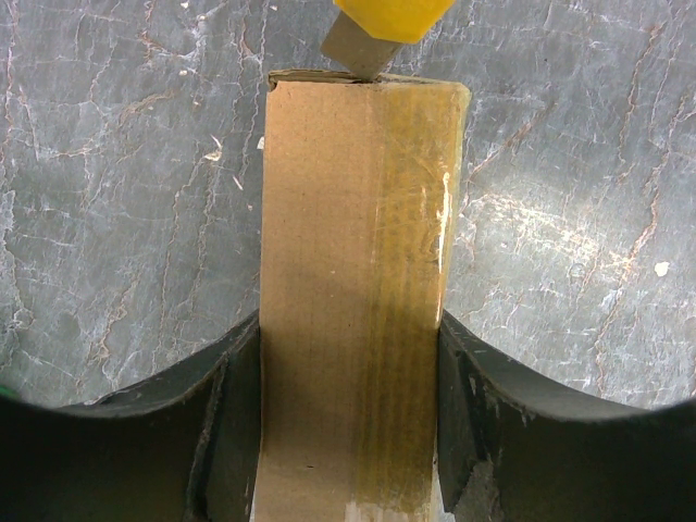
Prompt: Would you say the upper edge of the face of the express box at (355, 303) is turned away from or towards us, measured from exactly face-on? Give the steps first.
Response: Normal (right, down, forward): (-0.10, 0.08, -0.99)
Result: towards us

